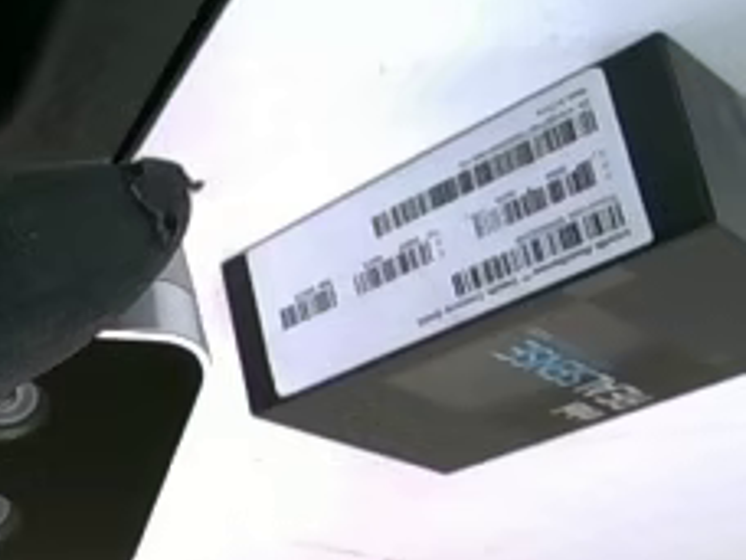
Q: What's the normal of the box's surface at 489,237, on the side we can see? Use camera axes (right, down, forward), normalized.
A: (-0.49, -0.22, -0.85)
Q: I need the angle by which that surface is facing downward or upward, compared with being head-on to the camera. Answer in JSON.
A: {"direction": "up", "degrees": 16}
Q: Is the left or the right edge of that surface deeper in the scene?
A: Left.
